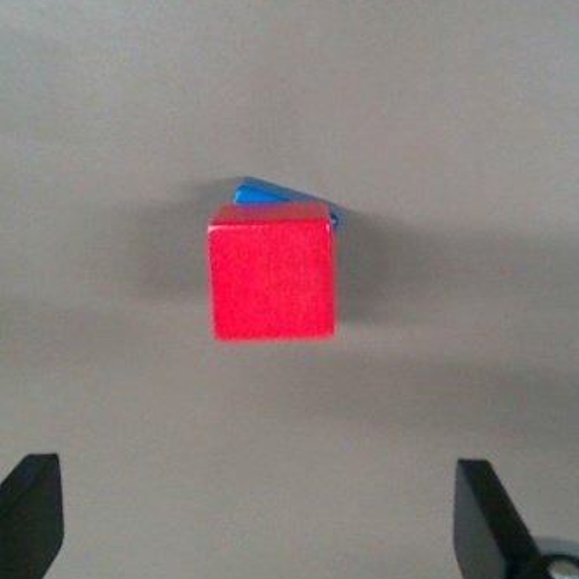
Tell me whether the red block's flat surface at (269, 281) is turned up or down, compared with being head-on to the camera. down
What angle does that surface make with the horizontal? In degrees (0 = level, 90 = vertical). 2°
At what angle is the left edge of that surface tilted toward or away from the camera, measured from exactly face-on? 2° away from the camera
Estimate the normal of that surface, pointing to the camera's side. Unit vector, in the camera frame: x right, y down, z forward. [0.00, 0.24, -0.97]
